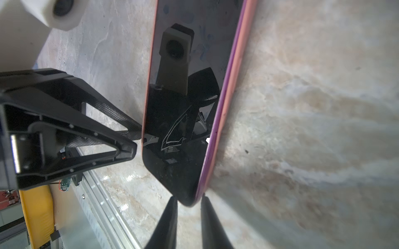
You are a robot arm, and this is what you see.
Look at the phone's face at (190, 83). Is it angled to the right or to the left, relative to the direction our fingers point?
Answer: to the left
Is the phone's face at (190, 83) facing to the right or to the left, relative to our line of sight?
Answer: to the left
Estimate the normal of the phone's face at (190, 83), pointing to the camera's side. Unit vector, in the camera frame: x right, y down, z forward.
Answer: (-0.50, 0.12, -0.86)
